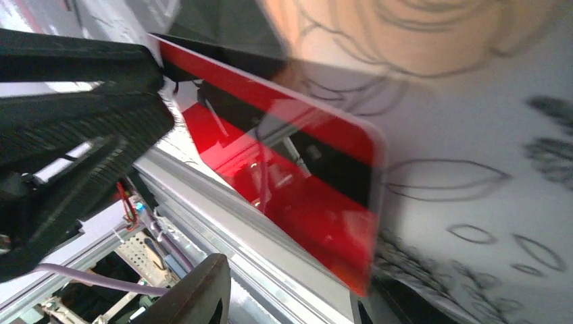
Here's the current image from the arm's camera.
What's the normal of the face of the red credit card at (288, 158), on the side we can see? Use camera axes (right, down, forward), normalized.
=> x=-0.68, y=0.50, z=-0.54
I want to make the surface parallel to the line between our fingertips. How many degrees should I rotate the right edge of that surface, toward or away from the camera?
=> Turn it away from the camera by 41 deg
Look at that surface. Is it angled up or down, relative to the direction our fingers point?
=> Down
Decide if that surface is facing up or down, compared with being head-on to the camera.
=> Down
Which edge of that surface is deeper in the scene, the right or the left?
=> Left
